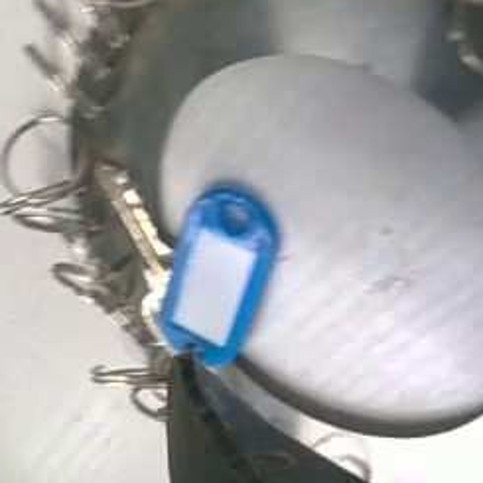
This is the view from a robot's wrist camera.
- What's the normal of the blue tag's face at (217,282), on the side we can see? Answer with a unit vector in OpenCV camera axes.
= x=-0.44, y=0.39, z=-0.81
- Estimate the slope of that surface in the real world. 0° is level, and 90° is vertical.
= 11 degrees
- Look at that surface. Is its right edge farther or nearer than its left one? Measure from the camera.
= nearer
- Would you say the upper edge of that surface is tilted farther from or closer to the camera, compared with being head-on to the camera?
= closer
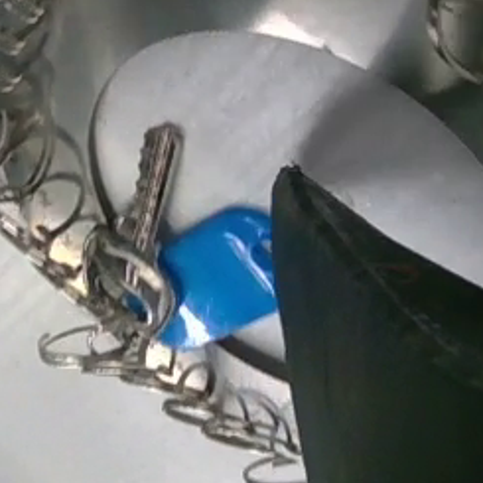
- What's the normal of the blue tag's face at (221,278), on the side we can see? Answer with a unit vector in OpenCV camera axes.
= x=-0.43, y=0.51, z=-0.75
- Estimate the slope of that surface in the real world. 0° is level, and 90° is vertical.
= 11 degrees
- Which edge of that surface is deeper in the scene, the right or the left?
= left
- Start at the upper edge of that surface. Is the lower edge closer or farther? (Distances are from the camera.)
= farther
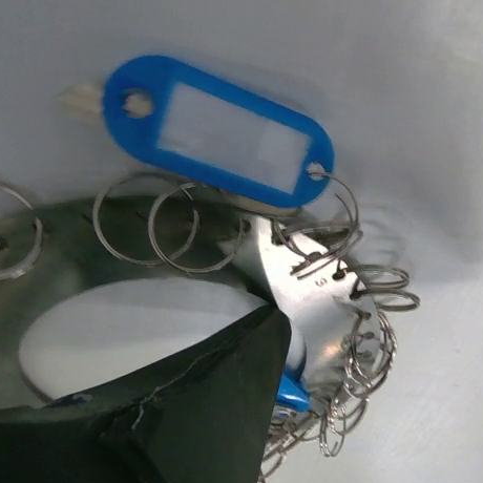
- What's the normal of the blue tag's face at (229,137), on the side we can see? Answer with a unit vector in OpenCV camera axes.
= x=0.04, y=0.51, z=-0.86
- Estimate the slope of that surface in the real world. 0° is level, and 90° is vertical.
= 7 degrees
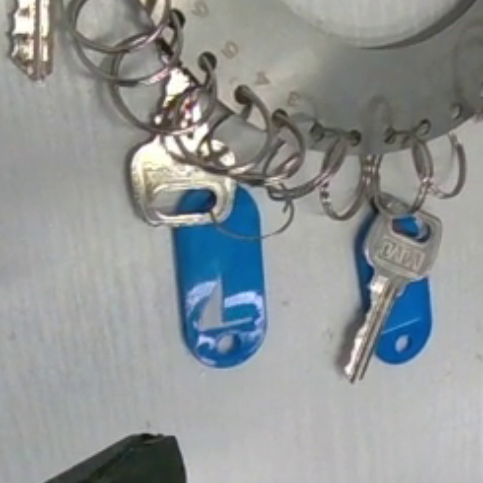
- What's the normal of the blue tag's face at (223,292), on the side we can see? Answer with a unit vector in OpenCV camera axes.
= x=0.41, y=0.24, z=-0.88
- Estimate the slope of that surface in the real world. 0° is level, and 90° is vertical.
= 1 degree
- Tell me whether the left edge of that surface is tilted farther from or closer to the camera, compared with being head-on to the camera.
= closer
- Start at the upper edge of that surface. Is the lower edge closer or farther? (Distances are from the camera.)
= farther
